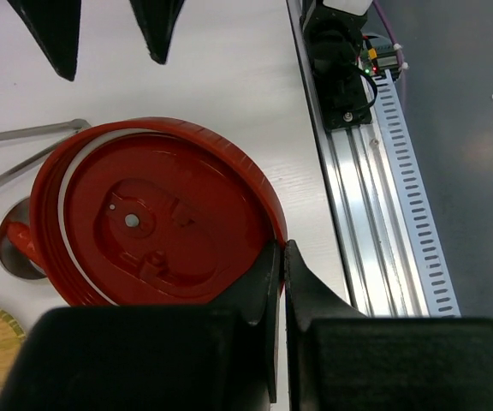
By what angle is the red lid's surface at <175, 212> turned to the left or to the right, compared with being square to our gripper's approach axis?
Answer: 8 degrees left
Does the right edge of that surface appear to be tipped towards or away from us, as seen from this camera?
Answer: Towards
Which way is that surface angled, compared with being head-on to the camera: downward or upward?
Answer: Down
